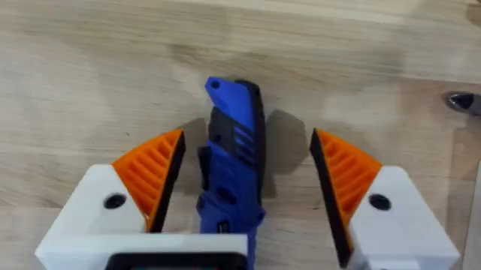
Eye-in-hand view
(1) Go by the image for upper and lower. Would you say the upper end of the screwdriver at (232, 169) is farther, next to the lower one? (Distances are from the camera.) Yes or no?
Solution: no
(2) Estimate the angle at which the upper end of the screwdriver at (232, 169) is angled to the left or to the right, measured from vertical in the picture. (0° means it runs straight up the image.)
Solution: 6 degrees right
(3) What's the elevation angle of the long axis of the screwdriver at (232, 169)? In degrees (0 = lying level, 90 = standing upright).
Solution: 1 degree
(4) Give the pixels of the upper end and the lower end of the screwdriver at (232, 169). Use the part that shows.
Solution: (242, 78) and (222, 269)
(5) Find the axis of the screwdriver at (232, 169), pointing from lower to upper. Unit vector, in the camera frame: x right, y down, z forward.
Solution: x=0.11, y=-0.99, z=-0.09
